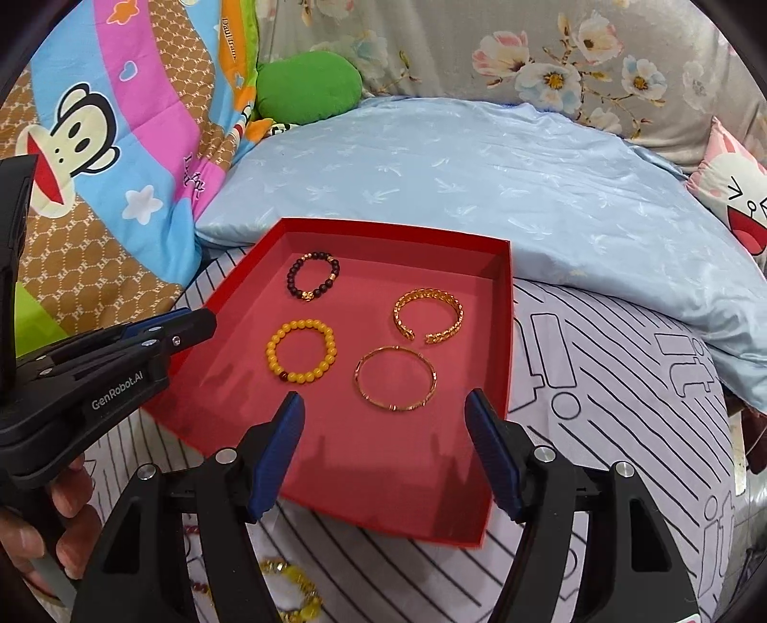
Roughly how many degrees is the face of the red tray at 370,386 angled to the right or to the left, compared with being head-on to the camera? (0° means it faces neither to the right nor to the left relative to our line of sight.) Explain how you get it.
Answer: Normal (right, down, forward): x=-0.08, y=-0.67, z=-0.74
Result: to the left by 8°
